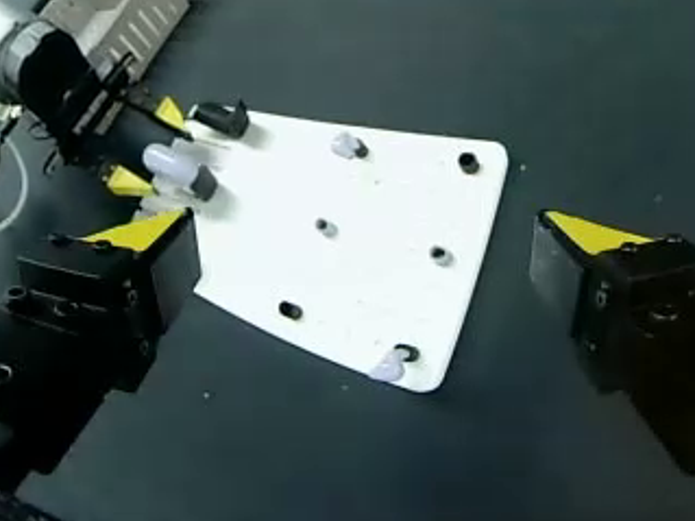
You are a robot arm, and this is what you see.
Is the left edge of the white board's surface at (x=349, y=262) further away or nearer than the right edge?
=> further away
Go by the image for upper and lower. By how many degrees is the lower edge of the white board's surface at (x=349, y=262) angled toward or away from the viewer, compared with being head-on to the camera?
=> toward by 17°
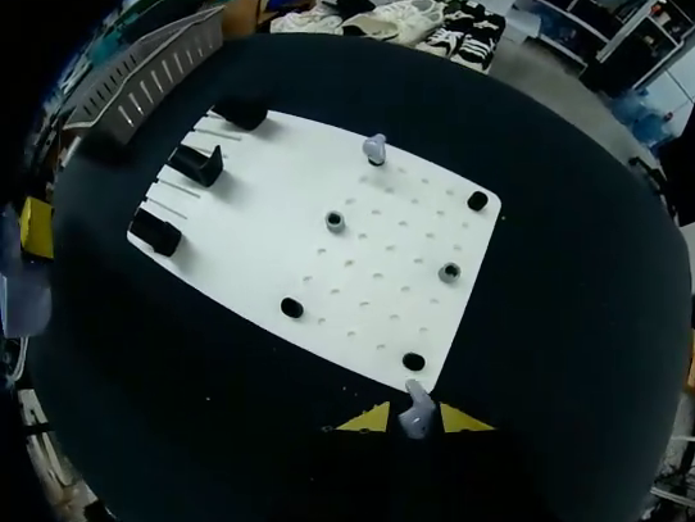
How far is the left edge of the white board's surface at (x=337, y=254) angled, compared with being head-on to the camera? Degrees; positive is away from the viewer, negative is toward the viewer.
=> 6
